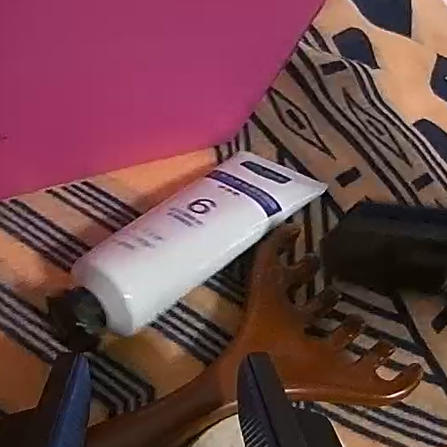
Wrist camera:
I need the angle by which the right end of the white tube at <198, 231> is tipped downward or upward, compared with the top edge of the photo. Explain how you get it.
Ends: right <304, 155>; left <91, 307>
Result: 35 deg up

